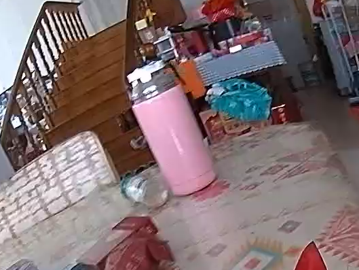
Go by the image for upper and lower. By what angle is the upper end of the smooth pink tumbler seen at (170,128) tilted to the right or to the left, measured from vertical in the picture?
left by 23°

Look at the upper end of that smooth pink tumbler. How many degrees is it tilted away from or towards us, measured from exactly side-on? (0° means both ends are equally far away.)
towards by 7°

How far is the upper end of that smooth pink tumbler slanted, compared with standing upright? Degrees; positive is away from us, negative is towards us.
1

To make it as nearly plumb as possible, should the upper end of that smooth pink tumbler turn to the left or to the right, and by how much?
0°

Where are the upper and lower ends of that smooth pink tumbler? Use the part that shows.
(144,66) and (196,191)

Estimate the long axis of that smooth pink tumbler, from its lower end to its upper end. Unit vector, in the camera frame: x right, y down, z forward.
x=-0.39, y=-0.91, z=-0.14

